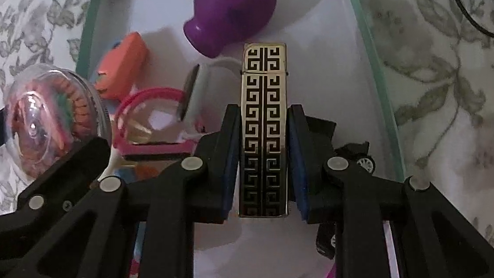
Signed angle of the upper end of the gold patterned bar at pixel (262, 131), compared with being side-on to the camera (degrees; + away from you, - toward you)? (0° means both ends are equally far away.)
9

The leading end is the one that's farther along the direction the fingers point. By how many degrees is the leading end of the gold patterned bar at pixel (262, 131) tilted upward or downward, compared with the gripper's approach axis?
48 degrees upward

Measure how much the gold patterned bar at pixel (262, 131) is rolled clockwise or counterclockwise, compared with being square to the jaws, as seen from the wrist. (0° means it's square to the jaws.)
2 degrees clockwise

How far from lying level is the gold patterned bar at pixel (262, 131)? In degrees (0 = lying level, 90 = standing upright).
1 degree

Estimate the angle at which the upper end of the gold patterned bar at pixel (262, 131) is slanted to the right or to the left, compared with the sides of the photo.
2 degrees to the right

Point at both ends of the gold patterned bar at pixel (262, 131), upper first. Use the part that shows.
(265, 43) and (260, 217)

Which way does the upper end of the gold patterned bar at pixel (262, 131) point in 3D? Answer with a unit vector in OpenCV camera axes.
(0.05, -0.99, 0.11)

